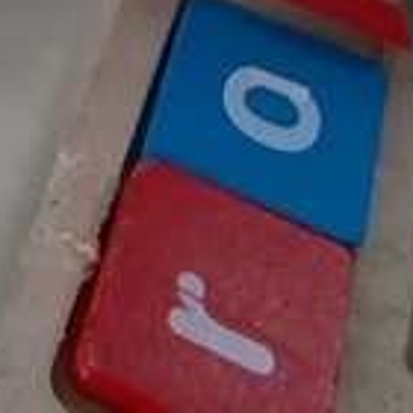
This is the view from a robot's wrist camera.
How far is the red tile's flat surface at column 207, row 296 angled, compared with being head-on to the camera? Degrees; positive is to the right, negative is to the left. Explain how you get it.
Normal (right, down, forward): x=0.30, y=-0.37, z=-0.88
Result: 19
